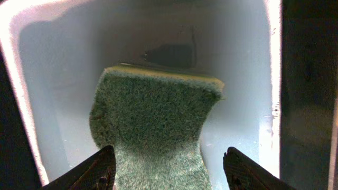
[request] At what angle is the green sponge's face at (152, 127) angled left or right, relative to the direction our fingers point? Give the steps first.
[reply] Normal (right, down, forward): [-0.01, 0.26, -0.96]
Fingers: [0.01, -0.44, 0.90]
Result: 0 deg
